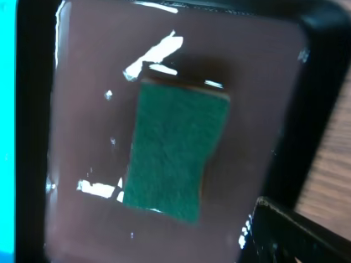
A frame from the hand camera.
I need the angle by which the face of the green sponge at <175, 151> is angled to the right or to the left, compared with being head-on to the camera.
4 degrees to the left.
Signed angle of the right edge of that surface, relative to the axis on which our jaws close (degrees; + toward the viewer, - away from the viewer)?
14
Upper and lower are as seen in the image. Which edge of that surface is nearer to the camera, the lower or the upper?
The upper edge.
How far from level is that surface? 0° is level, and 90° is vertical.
2 degrees.
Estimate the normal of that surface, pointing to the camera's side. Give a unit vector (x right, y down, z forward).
[-0.06, 0.30, -0.95]
